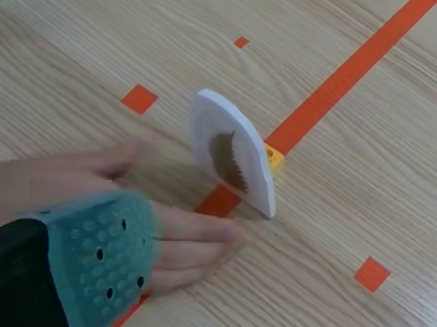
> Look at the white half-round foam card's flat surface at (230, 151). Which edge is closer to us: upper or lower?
Upper.
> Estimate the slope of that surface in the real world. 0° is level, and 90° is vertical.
85 degrees.
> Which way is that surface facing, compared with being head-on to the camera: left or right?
Left.
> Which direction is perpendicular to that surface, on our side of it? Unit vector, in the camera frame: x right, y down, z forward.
[-0.65, 0.68, -0.34]
